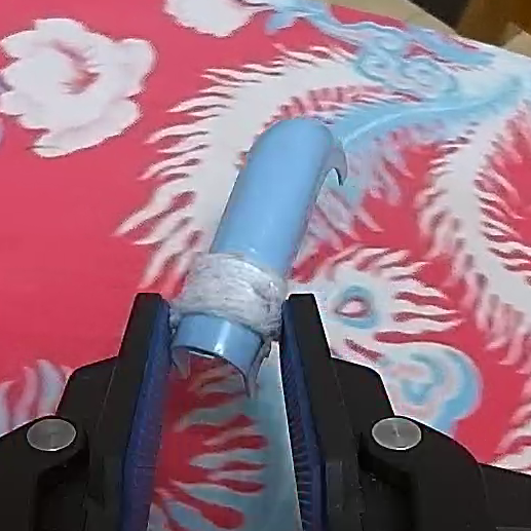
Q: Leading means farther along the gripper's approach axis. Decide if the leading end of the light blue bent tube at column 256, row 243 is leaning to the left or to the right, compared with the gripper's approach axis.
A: right
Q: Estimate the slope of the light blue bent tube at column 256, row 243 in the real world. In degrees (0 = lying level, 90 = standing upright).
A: 10 degrees
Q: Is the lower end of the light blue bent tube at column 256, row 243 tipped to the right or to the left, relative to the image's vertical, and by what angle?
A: 22 degrees left
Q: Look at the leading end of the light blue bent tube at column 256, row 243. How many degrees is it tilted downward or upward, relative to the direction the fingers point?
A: 36 degrees up
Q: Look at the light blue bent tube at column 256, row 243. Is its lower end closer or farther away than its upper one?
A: closer
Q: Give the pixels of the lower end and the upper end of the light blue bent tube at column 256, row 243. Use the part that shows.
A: column 204, row 369 and column 306, row 116
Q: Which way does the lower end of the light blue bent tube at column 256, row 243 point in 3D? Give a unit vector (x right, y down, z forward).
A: x=-0.32, y=0.83, z=-0.46
